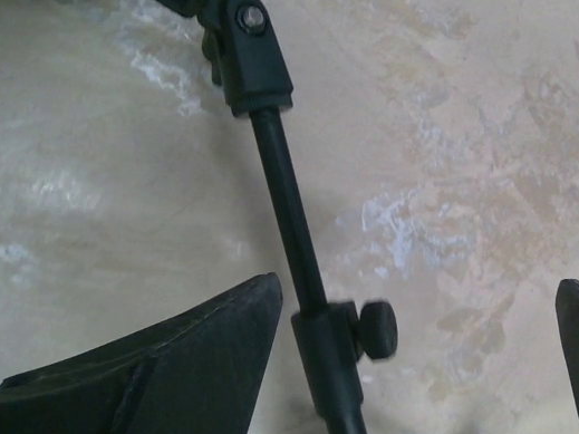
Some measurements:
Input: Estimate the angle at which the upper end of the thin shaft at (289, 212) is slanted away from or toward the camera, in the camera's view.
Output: 2 deg toward.
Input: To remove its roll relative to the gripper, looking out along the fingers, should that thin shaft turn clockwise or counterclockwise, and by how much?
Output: Turn it 18 deg clockwise.
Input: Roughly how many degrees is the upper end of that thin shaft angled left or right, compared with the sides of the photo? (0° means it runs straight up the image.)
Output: 14 deg left.
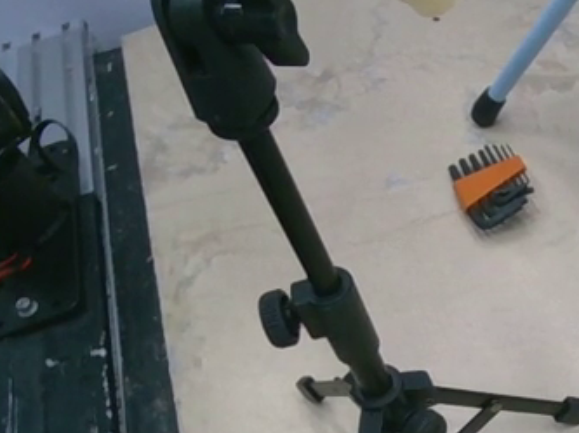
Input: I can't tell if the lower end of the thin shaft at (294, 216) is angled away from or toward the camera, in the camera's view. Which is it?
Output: Away.
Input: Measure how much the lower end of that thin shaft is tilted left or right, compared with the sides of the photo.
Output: 26 deg right.
